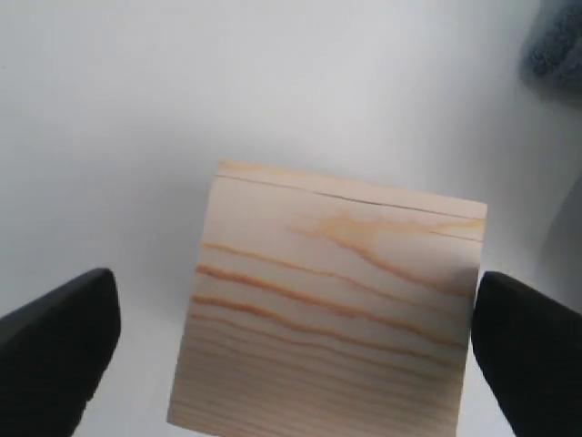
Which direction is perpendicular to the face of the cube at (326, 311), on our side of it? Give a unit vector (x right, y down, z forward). (-0.13, -0.03, -0.99)
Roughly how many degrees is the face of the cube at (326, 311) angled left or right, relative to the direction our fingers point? left by 9 deg
